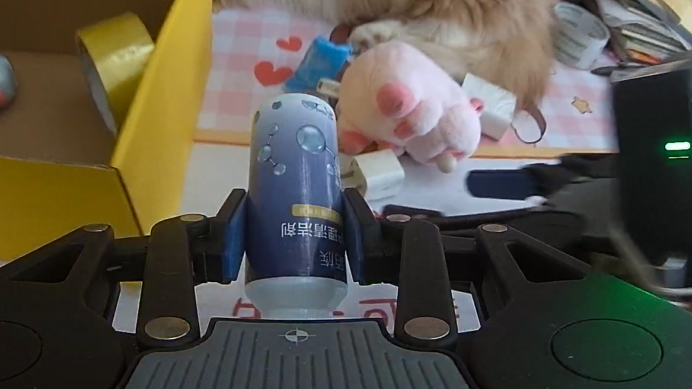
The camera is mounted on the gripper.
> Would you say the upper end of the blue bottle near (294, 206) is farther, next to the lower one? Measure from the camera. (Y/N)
Y
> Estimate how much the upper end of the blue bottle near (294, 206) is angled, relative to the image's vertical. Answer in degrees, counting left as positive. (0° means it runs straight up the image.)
1
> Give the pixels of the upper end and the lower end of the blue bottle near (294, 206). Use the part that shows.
(293, 93) and (295, 318)
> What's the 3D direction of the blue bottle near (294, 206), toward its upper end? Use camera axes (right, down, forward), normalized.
[-0.07, -0.92, 0.38]
